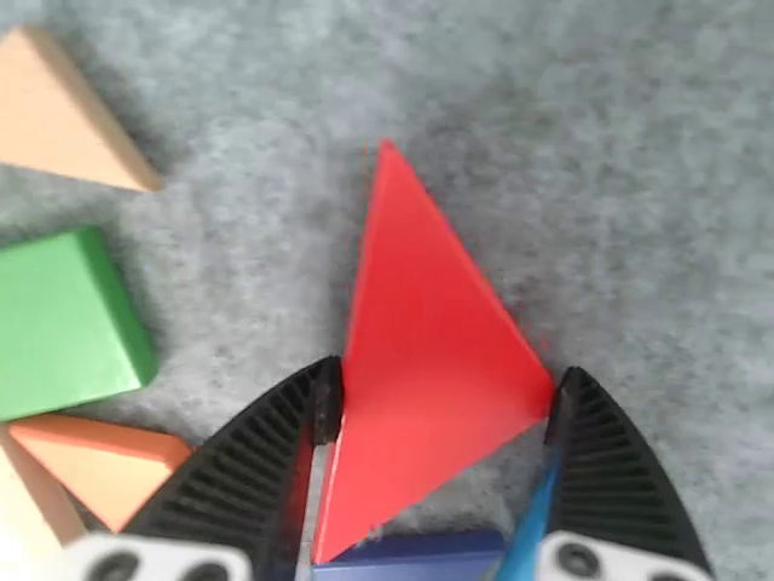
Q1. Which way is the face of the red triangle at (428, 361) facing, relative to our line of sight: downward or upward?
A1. down

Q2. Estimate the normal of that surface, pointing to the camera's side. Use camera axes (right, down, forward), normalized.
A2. x=0.03, y=0.37, z=-0.93

